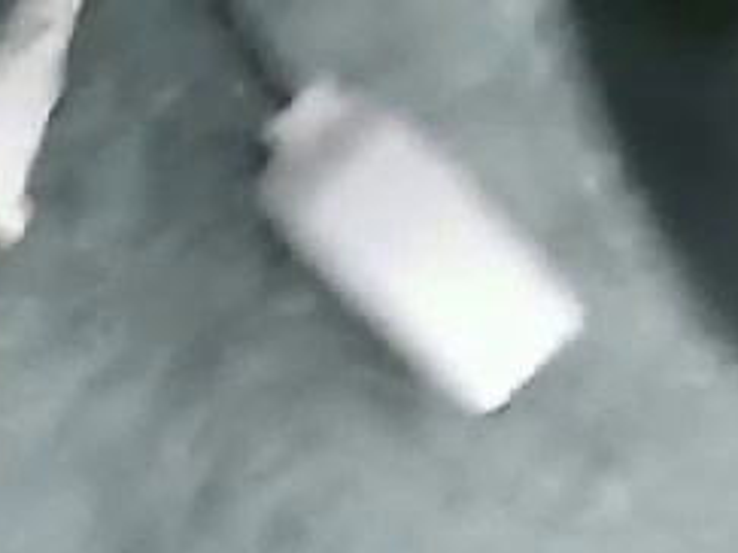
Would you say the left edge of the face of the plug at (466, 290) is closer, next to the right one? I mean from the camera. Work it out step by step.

Normal (right, down, forward): (0.40, 0.14, -0.90)
Result: yep

